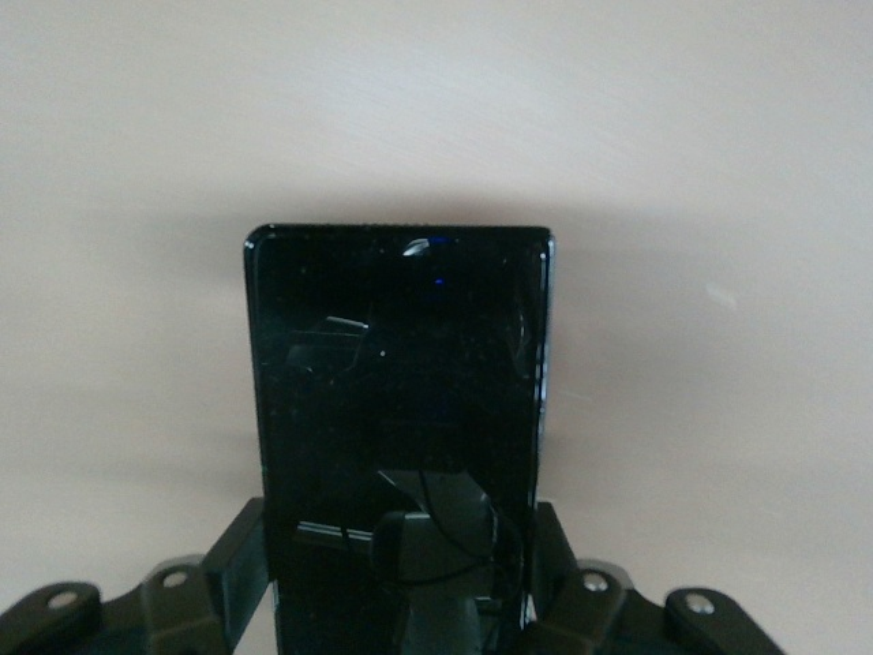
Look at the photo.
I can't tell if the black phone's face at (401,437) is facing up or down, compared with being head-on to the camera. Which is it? down
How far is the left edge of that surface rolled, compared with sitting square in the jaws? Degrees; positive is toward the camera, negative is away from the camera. -4
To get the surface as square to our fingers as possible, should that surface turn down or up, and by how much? turn it up by 7 degrees
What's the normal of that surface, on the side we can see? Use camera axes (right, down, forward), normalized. [-0.07, 0.23, -0.97]
